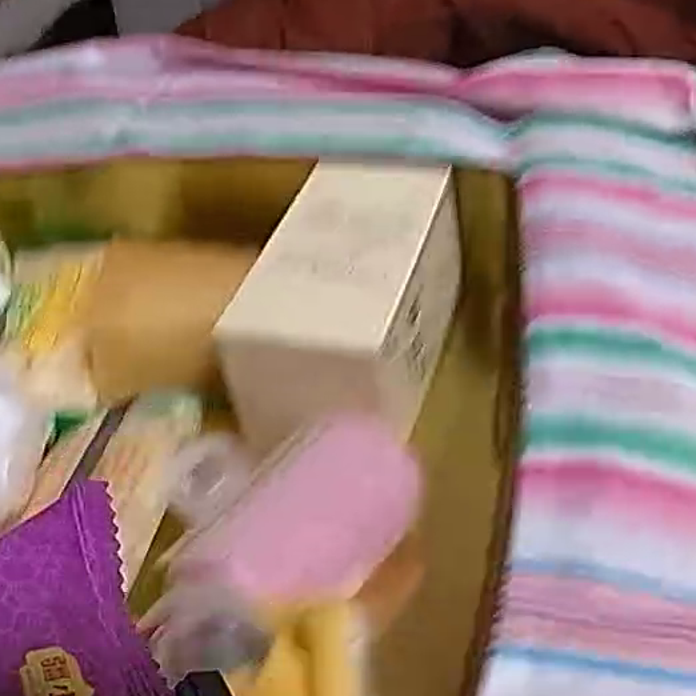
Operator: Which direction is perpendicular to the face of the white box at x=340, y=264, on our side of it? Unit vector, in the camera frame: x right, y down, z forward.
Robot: [-0.09, -0.74, -0.67]
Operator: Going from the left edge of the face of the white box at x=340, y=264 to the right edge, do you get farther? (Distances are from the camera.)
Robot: Nope.
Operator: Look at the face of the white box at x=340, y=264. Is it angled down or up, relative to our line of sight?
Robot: Up.
